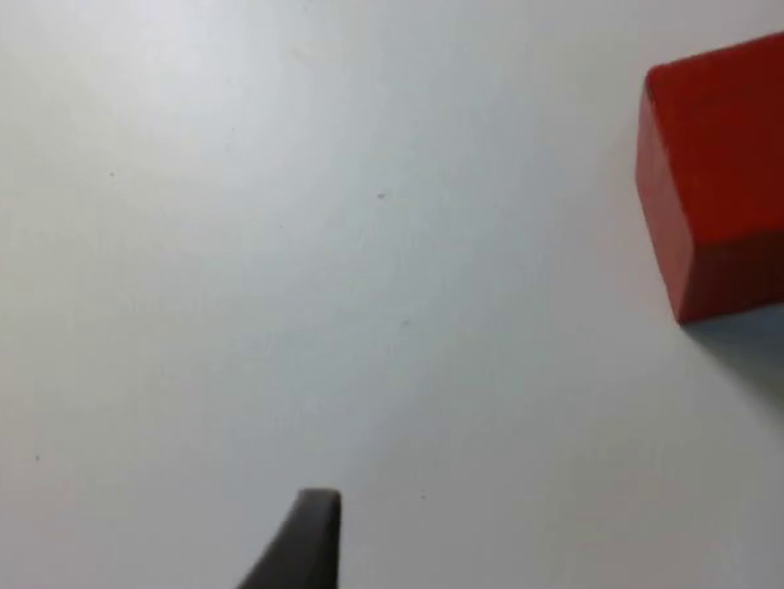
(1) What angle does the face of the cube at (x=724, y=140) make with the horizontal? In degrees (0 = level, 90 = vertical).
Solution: 1 deg
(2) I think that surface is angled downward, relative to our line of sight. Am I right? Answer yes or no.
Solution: no
